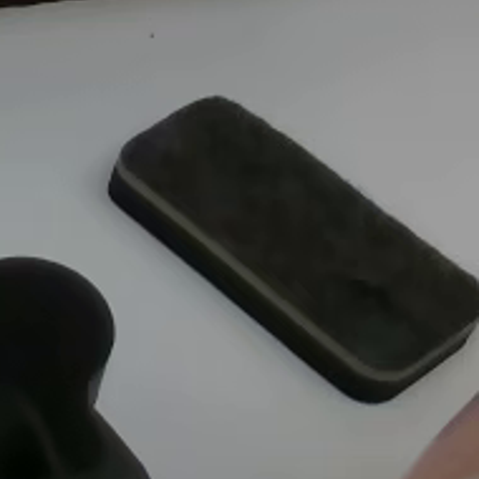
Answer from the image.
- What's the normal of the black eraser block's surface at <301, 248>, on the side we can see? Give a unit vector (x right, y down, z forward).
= (0.23, -0.60, -0.76)
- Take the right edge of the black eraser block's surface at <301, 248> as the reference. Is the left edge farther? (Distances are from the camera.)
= Nope.
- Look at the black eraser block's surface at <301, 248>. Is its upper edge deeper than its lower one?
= Yep.
